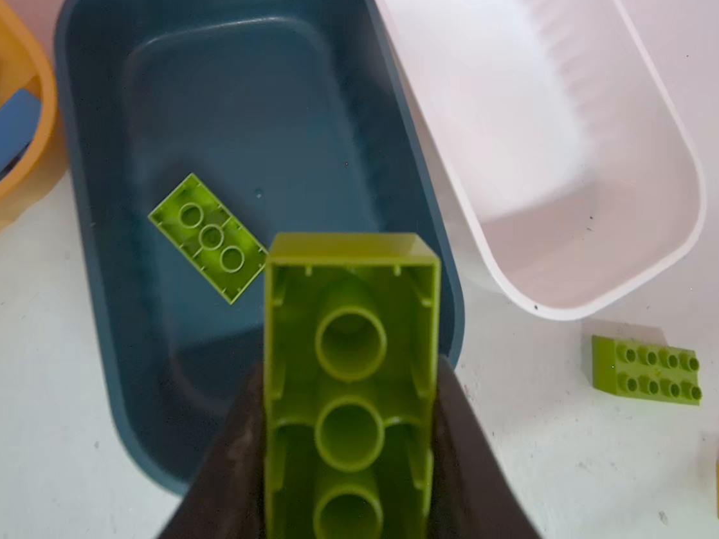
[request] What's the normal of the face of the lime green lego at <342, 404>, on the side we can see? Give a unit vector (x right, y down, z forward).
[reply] (0.09, 0.25, -0.96)
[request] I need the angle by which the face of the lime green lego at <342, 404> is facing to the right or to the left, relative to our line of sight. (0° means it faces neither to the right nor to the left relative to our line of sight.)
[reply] 3 degrees right.
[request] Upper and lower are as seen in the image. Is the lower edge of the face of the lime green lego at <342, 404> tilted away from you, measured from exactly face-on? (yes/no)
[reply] Yes.
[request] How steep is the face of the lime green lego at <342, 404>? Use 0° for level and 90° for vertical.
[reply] 17 degrees.
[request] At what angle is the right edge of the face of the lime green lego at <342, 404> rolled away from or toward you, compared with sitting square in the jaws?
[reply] 1 degree away.
